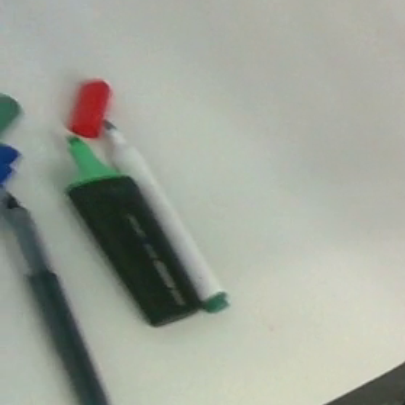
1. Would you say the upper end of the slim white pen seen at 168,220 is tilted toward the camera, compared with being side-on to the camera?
No.
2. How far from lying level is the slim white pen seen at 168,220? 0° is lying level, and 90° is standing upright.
1°.
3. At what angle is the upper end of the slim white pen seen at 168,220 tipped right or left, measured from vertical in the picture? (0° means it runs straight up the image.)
32° left.
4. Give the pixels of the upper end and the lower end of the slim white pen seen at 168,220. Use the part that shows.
107,122 and 223,309
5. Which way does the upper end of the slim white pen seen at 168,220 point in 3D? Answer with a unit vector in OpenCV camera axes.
(-0.42, -0.83, 0.37)
